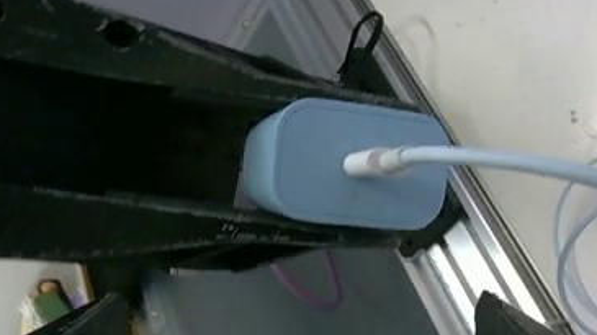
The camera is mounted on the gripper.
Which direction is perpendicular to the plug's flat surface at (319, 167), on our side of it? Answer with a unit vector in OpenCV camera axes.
[0.19, -0.06, -0.98]
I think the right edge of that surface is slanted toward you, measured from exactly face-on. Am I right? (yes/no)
No.
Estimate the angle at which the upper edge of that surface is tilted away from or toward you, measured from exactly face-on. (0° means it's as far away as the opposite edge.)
Away by 3°.
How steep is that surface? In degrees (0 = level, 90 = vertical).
63°.
